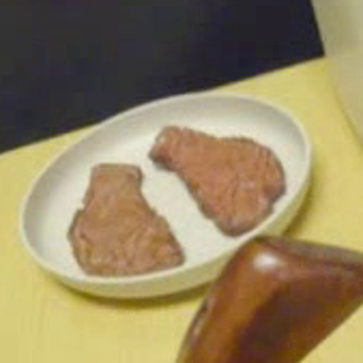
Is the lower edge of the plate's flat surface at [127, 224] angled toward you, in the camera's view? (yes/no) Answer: Yes.
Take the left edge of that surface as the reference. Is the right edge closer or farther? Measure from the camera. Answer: Closer.
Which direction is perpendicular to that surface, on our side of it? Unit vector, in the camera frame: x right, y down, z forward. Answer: (-0.34, -0.73, -0.59)
